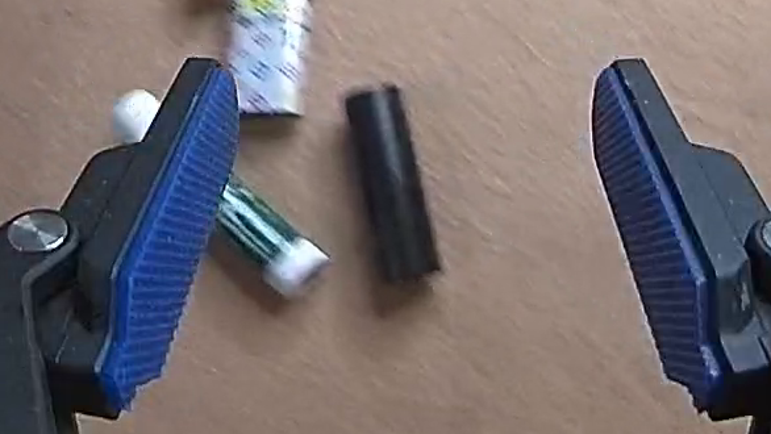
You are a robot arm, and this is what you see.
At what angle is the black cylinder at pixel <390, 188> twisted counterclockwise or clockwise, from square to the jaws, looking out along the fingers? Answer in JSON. {"direction": "counterclockwise", "degrees": 15}
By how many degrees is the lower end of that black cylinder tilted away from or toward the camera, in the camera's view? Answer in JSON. {"direction": "toward", "degrees": 5}
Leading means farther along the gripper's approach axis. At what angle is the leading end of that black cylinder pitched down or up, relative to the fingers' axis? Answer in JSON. {"direction": "up", "degrees": 47}
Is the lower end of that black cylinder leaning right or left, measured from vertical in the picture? right
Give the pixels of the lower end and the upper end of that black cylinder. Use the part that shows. <411, 290> and <370, 86>
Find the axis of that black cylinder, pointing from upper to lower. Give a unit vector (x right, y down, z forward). x=0.19, y=0.98, z=-0.06
